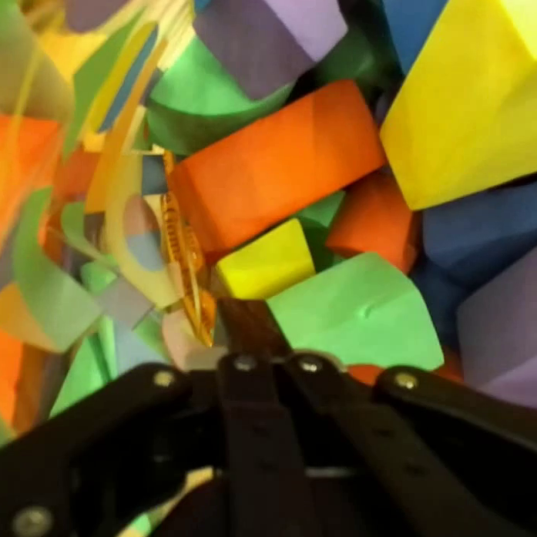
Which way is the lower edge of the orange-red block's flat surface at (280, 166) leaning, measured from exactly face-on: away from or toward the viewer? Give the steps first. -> Normal (right, down, forward): [0.23, -0.09, -0.97]
Result: Toward
